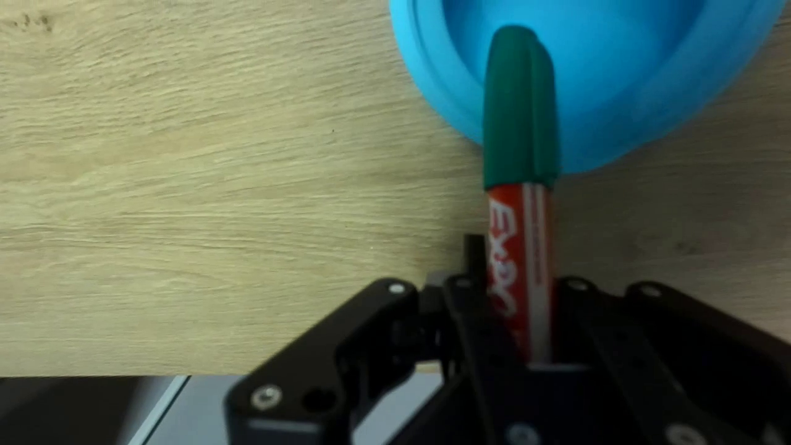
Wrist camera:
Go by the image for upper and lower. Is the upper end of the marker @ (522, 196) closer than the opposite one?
No
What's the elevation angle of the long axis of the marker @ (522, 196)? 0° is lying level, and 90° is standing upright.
37 degrees
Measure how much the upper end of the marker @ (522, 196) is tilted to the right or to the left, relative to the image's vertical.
0 degrees
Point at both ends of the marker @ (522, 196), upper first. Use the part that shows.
(522, 24) and (523, 362)
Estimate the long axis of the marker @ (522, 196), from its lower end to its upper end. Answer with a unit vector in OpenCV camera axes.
(0.03, -0.99, 0.11)
